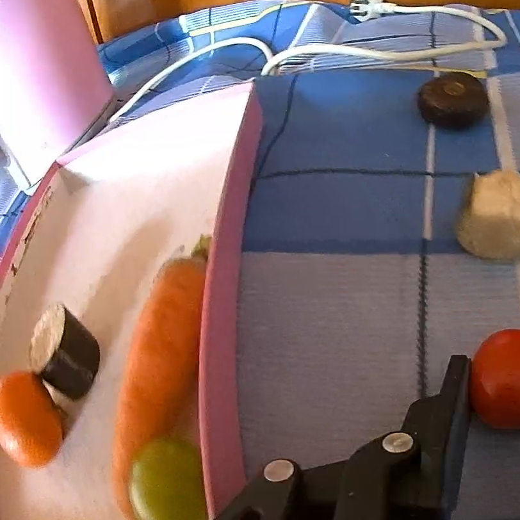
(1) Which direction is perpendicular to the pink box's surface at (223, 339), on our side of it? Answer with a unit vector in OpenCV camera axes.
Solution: (0.96, -0.14, -0.22)
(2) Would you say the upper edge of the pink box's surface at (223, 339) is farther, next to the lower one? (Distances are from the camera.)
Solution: Yes
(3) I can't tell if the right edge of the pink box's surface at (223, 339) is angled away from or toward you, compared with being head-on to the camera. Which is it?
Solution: Away from me
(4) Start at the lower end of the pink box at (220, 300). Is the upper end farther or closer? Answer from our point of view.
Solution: Farther
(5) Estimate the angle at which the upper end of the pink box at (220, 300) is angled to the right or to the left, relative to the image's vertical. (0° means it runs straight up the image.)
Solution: To the right by 4 deg
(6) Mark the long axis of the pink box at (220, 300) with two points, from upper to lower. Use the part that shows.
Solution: (263, 87) and (233, 516)
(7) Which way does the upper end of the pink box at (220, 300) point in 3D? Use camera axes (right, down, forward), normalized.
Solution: (0.04, -0.76, 0.65)
